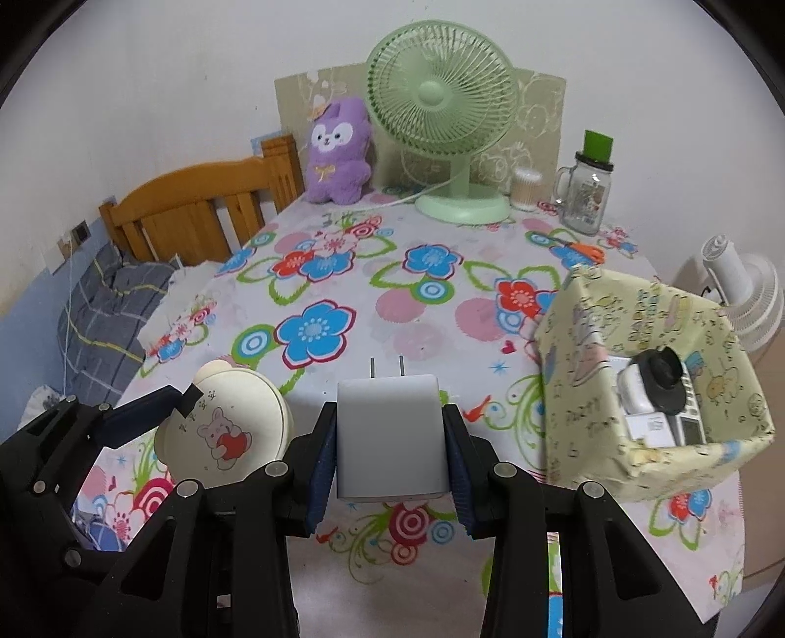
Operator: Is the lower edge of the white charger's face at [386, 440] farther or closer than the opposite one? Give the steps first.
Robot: Normal (right, down, forward): (-0.06, -0.60, -0.79)
Result: Closer.
